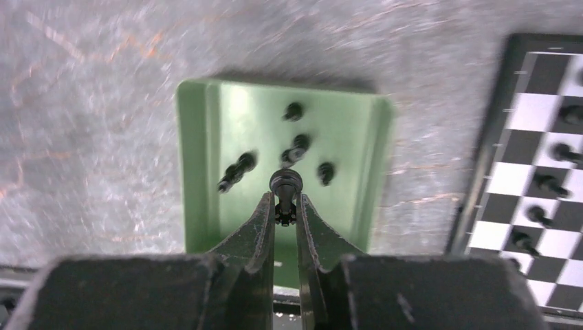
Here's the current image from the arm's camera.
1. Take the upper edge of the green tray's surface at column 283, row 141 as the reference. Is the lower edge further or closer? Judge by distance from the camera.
Further.
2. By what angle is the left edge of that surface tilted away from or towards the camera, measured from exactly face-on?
Away from the camera by 9°.
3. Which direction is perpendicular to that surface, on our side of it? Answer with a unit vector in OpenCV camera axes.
x=-0.13, y=0.35, z=-0.93
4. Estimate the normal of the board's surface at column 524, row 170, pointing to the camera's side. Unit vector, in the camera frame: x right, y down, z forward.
x=-0.14, y=0.34, z=-0.93
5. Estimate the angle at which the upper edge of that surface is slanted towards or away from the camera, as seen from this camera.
Towards the camera by 24°.
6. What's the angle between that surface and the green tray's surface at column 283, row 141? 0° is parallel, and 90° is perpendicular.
0°.
